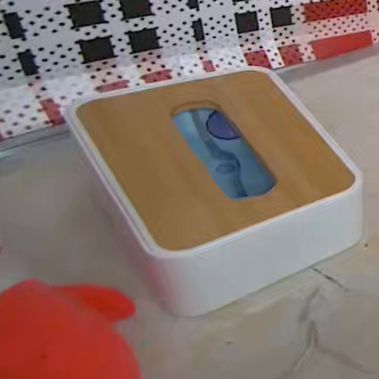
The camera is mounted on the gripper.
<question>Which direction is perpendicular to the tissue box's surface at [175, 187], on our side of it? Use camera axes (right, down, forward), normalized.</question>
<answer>x=-0.17, y=-0.72, z=-0.67</answer>
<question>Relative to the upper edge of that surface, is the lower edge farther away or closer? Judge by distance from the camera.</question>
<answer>closer</answer>
